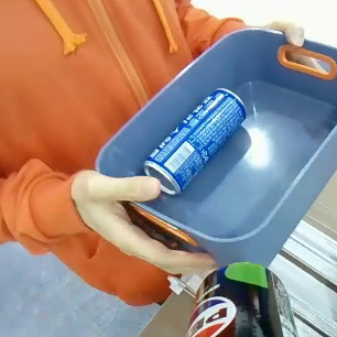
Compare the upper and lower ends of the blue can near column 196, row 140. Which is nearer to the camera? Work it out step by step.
Ends: upper column 235, row 94; lower column 157, row 186
Axis, lower to upper (right, down, forward): [0.59, -0.72, 0.37]
Result: lower

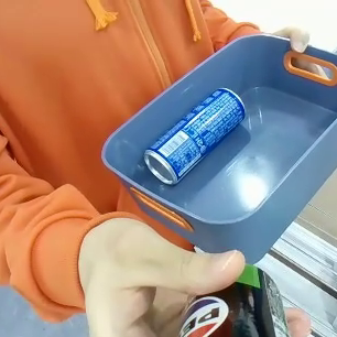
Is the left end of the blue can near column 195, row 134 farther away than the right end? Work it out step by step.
Ends: left column 154, row 174; right column 238, row 96
Axis, right to left (right, down, forward): [-0.67, 0.65, -0.36]
Result: no

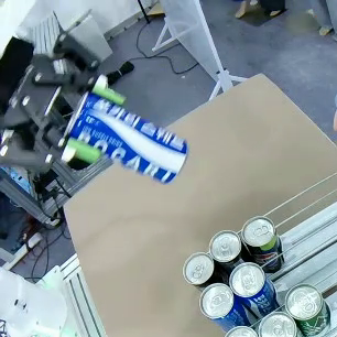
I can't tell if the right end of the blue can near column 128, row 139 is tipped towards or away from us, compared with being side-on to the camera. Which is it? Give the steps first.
Ends: right column 181, row 167; left column 75, row 112
Axis, left to right (right, down, forward): [0.82, 0.42, 0.38]
Result: away

